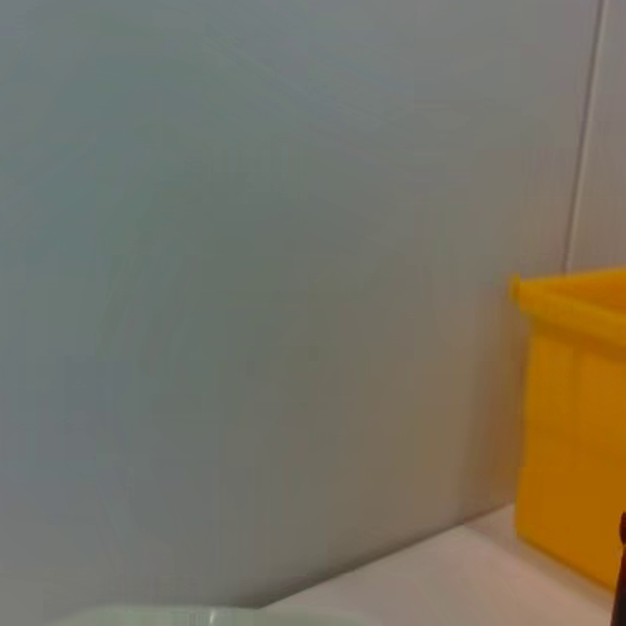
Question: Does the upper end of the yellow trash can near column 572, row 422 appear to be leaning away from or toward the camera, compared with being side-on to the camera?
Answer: toward

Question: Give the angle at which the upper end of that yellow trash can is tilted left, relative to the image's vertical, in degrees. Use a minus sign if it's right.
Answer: -2

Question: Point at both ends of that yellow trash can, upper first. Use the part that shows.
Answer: column 579, row 269 and column 565, row 580

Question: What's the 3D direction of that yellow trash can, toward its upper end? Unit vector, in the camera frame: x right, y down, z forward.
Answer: [-0.02, -0.94, -0.33]

